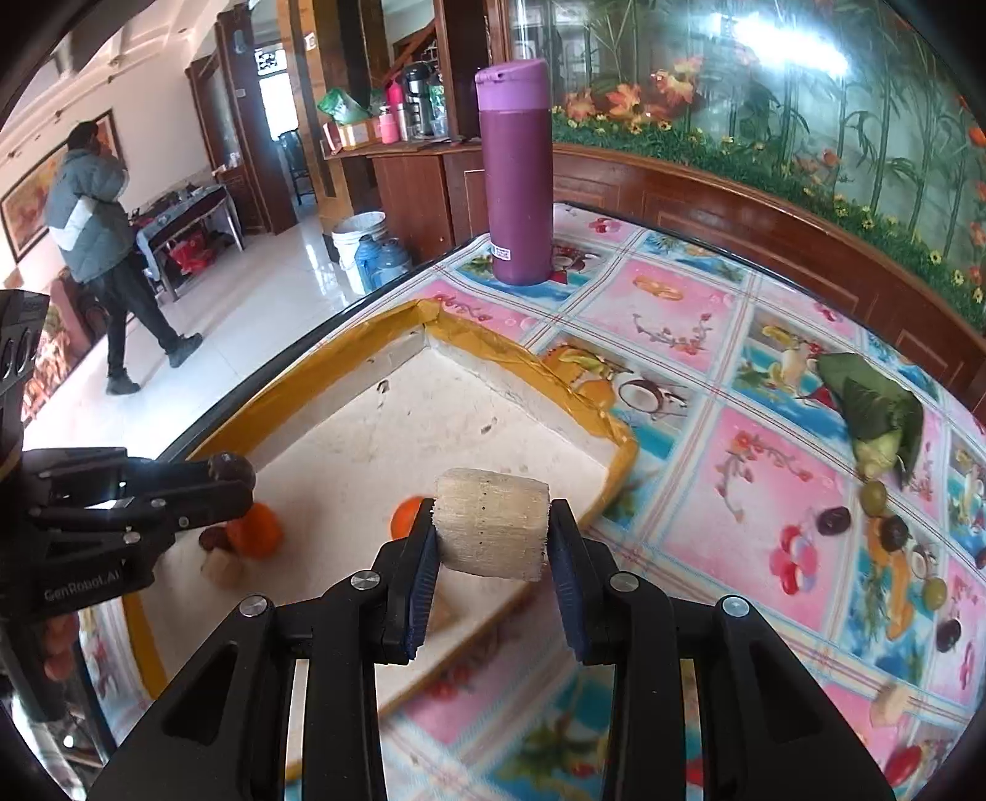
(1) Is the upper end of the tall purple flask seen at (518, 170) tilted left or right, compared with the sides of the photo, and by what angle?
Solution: 2 degrees left
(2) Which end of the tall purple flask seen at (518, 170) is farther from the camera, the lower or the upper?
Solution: lower
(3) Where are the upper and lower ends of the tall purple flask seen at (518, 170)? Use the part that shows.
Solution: (513, 59) and (521, 285)
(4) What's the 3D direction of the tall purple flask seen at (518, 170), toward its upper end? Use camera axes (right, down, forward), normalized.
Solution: x=-0.05, y=-0.69, z=-0.72
